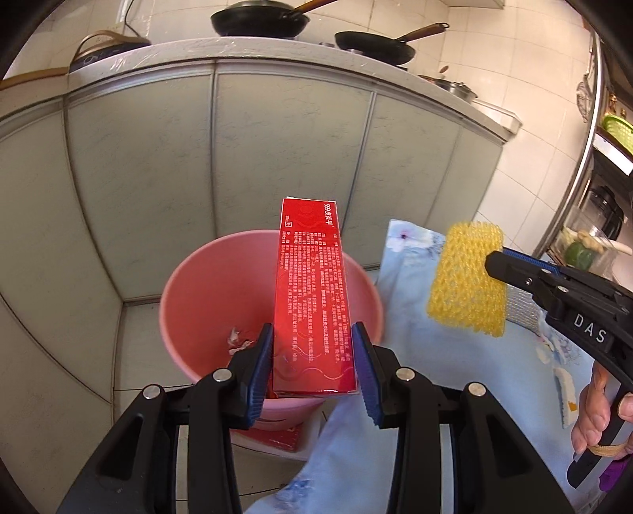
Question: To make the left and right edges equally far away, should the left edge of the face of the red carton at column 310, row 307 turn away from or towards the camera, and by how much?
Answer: turn it away from the camera by 6°

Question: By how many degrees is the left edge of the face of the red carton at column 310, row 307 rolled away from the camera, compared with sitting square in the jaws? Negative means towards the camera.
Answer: -5

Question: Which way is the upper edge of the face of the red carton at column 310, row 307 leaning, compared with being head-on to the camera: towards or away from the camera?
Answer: away

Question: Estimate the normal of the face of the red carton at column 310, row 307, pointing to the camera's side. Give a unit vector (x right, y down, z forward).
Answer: (0.11, -0.61, -0.78)

